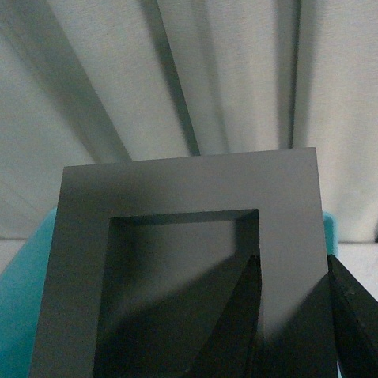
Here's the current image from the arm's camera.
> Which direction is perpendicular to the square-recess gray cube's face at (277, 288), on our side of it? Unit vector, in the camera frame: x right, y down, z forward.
(-0.30, -0.31, -0.90)
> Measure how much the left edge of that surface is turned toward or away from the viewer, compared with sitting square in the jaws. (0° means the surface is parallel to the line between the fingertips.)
7° away from the viewer
